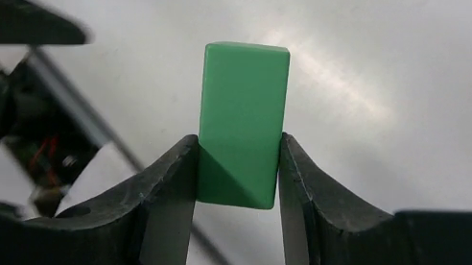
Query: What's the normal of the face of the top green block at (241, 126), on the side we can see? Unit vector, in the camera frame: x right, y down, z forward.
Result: (-0.09, 0.17, -0.98)
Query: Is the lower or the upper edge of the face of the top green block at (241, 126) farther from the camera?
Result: The lower edge.
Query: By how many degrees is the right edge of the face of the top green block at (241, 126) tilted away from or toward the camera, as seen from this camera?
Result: 4° toward the camera.
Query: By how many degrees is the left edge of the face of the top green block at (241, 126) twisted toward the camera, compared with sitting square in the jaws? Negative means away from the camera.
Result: -2
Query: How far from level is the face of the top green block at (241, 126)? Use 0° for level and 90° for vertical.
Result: 24°.
